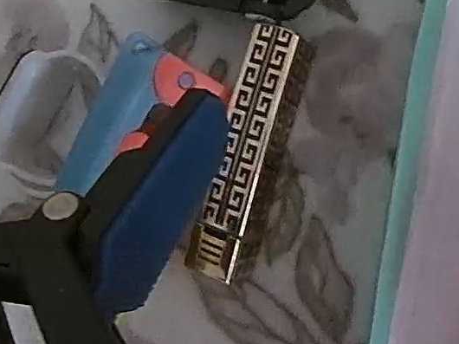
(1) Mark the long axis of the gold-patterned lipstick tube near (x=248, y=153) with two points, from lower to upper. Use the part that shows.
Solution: (x=217, y=281) and (x=285, y=25)
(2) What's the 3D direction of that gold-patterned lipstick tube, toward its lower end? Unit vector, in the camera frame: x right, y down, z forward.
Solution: (-0.28, 0.96, 0.06)
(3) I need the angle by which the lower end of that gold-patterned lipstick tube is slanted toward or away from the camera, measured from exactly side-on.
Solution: Away by 1 degree.
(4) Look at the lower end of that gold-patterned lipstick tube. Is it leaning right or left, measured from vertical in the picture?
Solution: Left.
